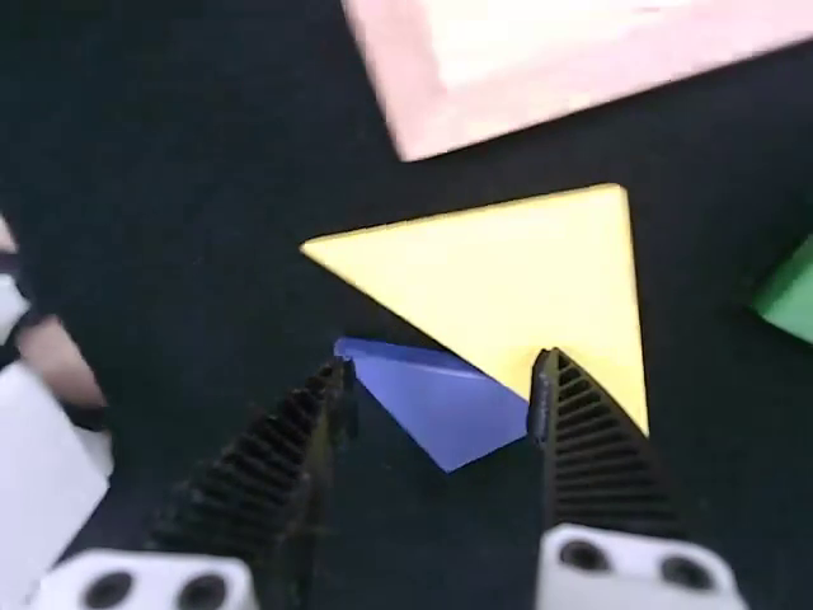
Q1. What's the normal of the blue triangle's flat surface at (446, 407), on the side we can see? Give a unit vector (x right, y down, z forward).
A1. [-0.12, 0.46, -0.88]

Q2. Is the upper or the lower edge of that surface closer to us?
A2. upper

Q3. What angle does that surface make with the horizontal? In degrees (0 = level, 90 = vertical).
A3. 3°

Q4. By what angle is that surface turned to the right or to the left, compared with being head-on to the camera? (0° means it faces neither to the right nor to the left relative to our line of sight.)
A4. 4° left

